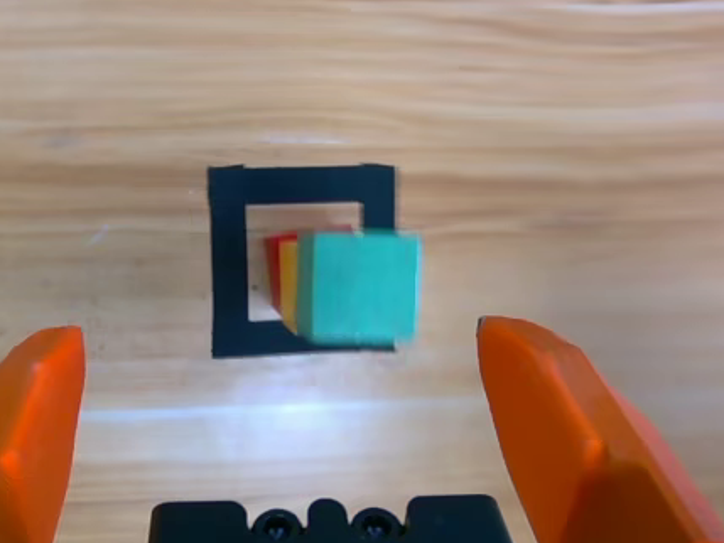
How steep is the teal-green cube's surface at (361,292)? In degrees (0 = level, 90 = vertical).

1°

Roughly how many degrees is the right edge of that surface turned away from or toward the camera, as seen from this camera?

away by 13°

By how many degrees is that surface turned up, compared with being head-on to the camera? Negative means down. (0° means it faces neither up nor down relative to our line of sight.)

-2

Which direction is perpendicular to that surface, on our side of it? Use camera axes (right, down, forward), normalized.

[0.23, 0.01, -0.97]

